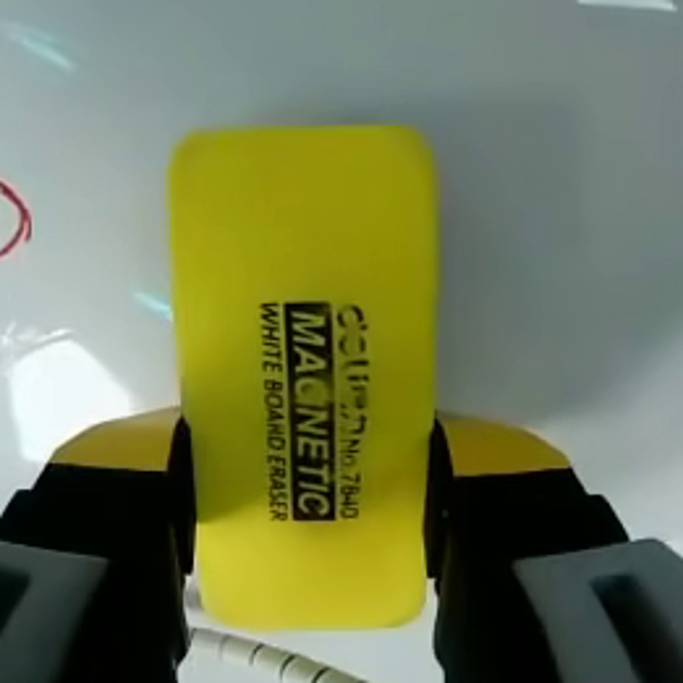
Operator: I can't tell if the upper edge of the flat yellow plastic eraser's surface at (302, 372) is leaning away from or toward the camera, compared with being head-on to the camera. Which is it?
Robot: toward
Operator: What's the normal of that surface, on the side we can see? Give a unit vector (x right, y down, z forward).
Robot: (0.04, 0.24, -0.97)
